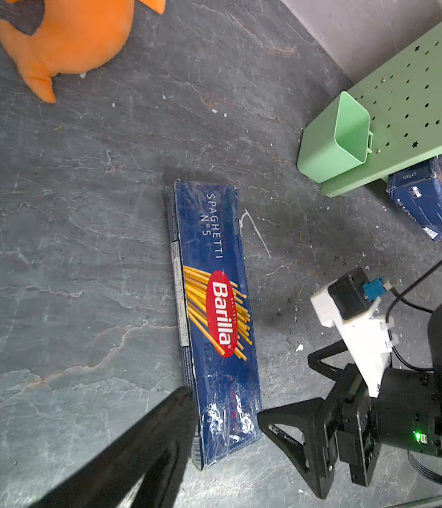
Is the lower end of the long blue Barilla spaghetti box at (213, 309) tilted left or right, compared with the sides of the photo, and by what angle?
8° right
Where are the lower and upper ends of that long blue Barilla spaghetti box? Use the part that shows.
(233, 455) and (195, 179)
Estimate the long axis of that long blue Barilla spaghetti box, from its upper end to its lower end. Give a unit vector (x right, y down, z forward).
x=0.15, y=0.98, z=-0.12
